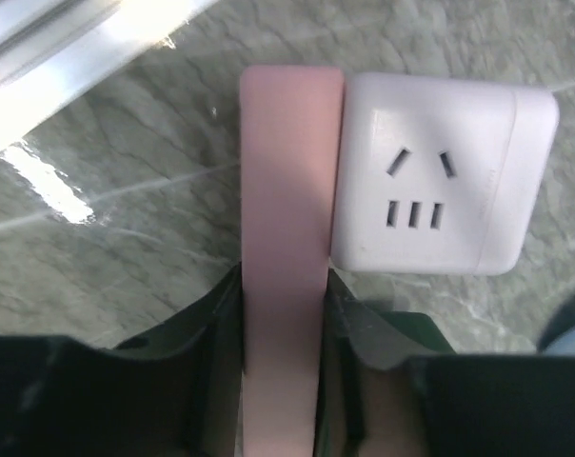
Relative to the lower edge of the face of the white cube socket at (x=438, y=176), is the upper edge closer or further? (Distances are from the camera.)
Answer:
closer
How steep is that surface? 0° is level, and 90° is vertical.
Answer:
15 degrees
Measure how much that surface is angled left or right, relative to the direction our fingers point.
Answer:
3 degrees right
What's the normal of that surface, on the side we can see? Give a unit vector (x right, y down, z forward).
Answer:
(0.00, 0.36, -0.93)
